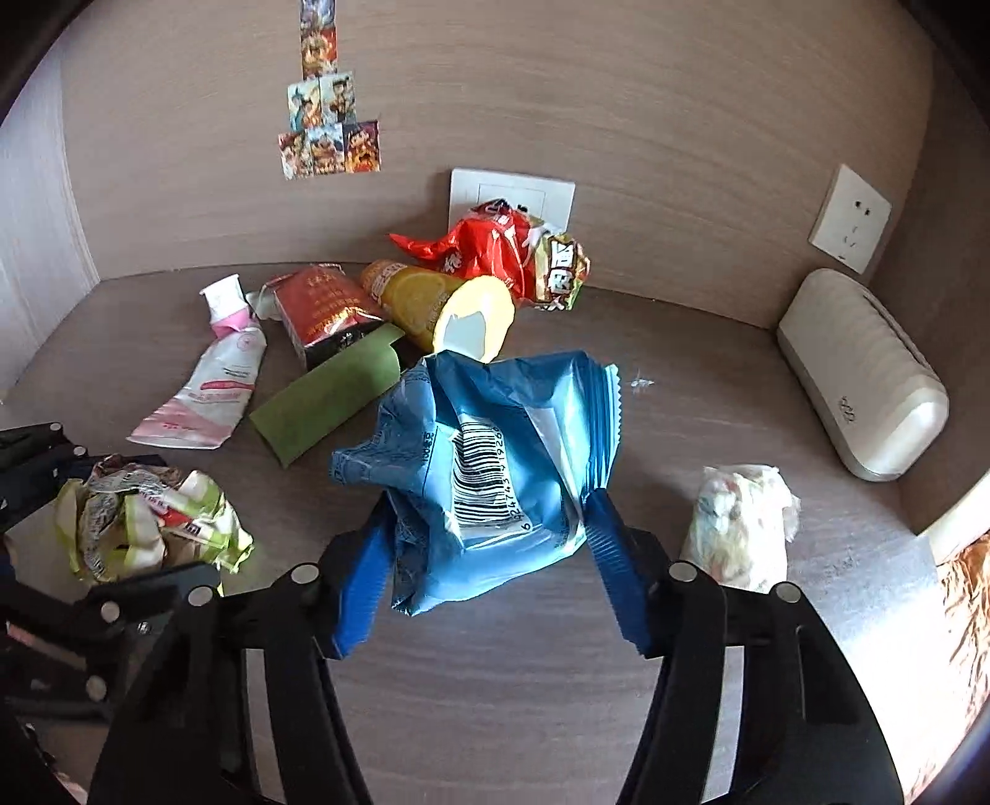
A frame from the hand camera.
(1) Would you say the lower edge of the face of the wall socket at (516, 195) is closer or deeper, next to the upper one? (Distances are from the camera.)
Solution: Deeper
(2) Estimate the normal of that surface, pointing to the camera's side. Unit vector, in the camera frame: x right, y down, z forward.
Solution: x=-0.04, y=0.70, z=-0.71
